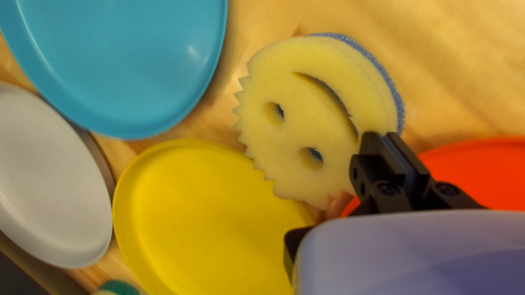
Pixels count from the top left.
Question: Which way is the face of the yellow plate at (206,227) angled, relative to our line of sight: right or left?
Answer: Left

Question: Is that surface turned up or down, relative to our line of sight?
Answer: Down

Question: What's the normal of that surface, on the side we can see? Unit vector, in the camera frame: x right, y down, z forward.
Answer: [-0.29, 0.34, -0.90]

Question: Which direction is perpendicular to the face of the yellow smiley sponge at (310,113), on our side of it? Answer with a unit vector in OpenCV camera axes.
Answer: [-0.55, 0.43, -0.72]

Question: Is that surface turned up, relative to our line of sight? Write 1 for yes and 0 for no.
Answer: 0

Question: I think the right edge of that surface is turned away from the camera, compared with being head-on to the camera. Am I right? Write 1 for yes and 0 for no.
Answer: 0

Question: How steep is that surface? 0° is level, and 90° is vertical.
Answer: 19°

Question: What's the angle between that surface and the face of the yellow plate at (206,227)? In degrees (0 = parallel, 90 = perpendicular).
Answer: 19°

